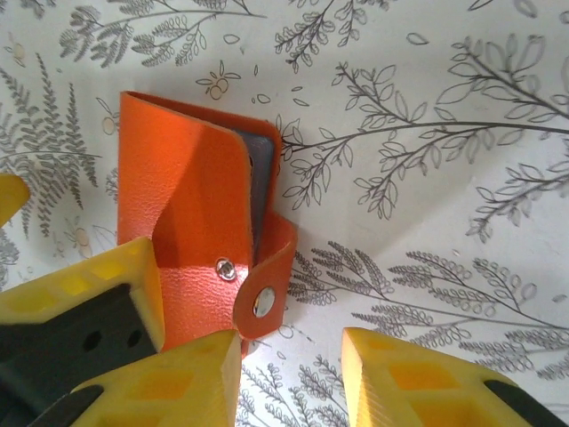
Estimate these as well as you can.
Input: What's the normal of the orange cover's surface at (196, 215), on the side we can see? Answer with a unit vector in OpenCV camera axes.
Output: (-0.59, 0.20, -0.78)
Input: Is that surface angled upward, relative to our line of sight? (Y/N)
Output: N
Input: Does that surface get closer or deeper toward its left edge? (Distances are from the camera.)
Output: Deeper.
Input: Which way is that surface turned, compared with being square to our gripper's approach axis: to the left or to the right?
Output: To the left.
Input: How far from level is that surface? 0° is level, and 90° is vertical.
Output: 8°.
